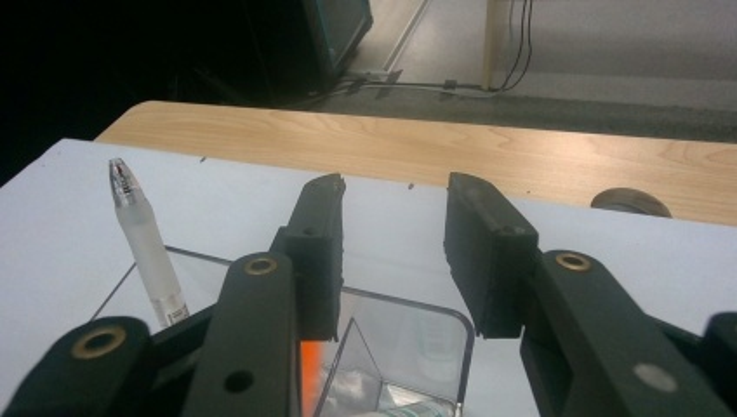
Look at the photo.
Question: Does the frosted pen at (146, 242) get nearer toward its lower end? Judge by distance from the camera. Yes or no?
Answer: No

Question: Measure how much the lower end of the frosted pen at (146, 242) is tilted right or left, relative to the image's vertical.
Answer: 20° right

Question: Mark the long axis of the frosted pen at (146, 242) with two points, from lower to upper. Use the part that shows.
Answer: (175, 324) and (116, 158)

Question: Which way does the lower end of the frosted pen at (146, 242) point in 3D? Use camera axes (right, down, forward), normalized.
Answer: x=0.11, y=0.93, z=0.36

